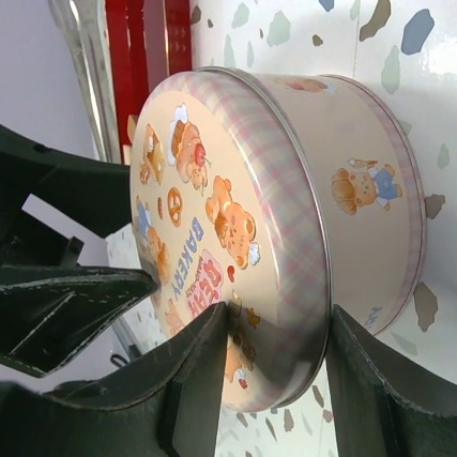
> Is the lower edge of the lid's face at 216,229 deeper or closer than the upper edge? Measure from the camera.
deeper
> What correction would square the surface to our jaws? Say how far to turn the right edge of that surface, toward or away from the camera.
turn it 51° away from the camera
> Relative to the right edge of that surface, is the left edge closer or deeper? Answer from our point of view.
deeper
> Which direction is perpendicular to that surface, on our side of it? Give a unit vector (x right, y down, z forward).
(-0.85, 0.17, -0.51)
